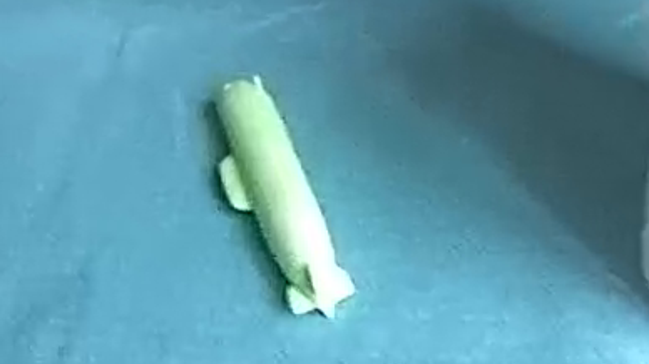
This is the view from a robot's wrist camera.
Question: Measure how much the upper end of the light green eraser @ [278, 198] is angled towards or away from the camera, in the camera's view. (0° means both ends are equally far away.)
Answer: Away by 39 degrees.

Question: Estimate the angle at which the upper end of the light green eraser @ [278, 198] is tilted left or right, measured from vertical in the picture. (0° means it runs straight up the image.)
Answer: Left by 24 degrees.

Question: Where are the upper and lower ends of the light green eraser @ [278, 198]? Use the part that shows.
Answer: [227, 82] and [329, 314]

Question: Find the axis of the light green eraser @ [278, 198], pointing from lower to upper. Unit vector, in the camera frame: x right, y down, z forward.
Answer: x=-0.34, y=-0.71, z=0.62

